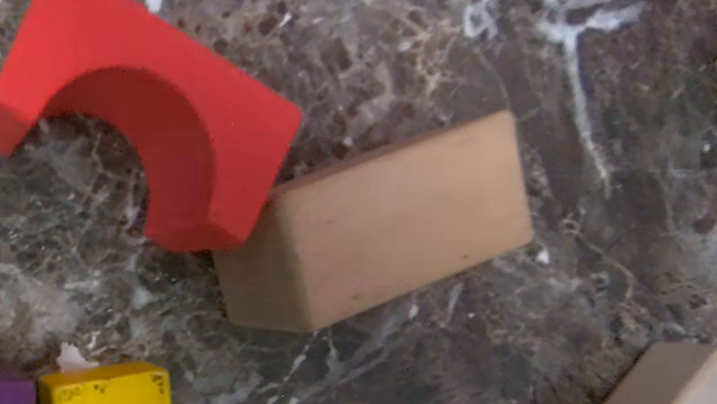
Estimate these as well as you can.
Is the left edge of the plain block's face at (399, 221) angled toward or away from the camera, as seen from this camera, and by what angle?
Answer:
47 deg toward the camera.
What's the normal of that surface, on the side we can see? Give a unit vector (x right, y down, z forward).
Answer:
[0.69, -0.09, -0.72]
